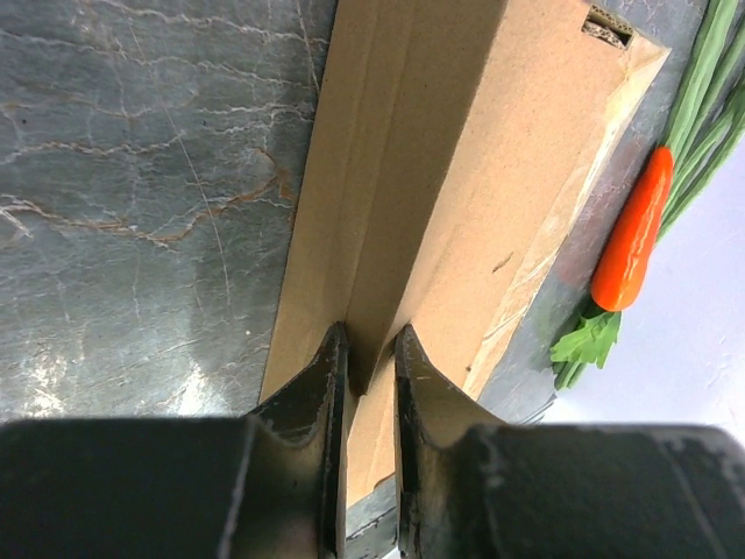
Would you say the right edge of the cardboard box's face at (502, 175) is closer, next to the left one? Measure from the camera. No.
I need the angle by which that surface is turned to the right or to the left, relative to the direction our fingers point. To the right by 41 degrees.
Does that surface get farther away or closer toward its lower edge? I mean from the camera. Farther away.
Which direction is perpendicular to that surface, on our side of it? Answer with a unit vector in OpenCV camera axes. [0.65, 0.55, -0.52]
